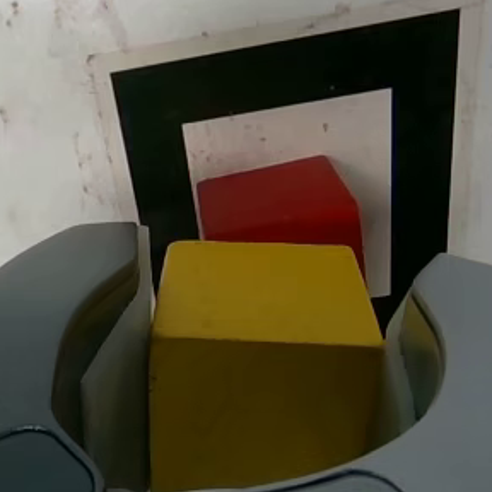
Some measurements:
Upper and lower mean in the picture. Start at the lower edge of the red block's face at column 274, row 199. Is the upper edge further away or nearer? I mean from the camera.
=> Further away.
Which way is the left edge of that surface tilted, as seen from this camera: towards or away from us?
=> Away.
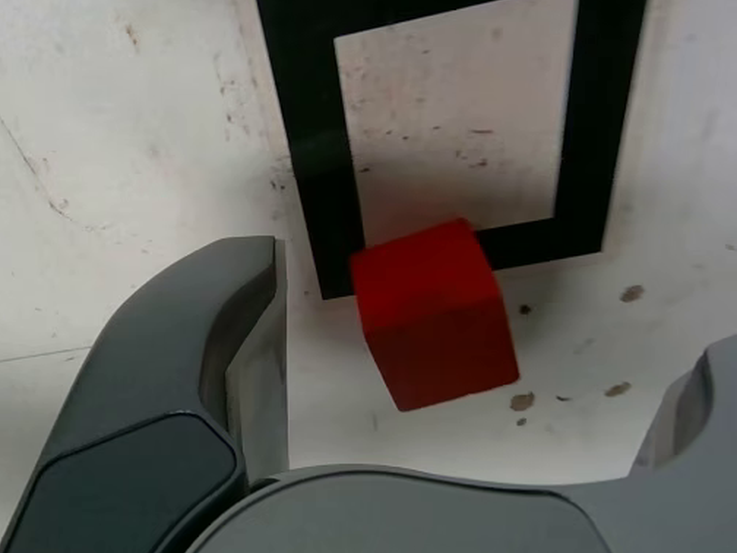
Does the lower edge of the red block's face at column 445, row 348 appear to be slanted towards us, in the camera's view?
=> No.
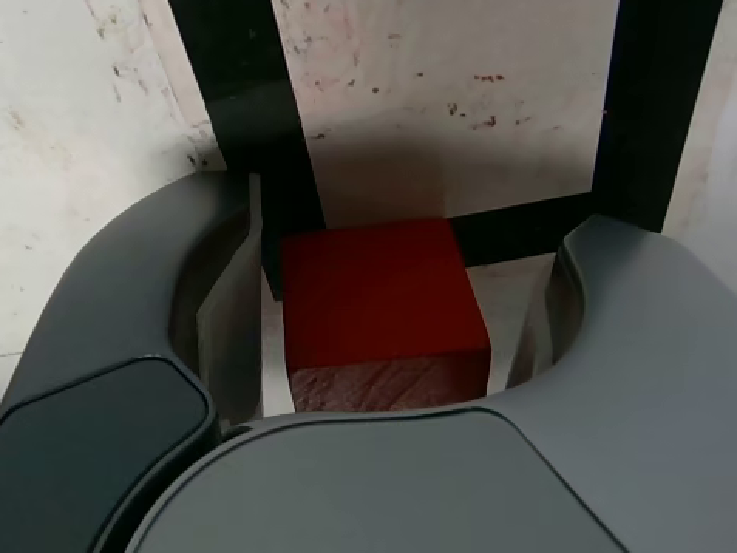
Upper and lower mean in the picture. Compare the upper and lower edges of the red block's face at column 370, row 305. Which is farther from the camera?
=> Upper.
